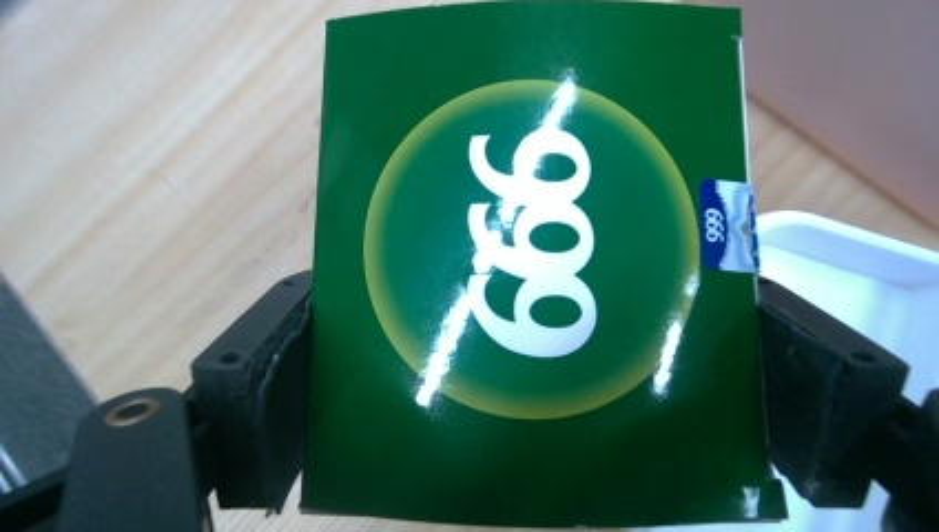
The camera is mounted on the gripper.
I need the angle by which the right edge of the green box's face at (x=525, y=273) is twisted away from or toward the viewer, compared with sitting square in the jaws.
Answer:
toward by 4°
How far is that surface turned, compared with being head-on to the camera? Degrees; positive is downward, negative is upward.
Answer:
-5
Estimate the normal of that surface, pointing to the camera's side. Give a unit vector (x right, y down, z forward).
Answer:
[-0.07, -0.09, -0.99]
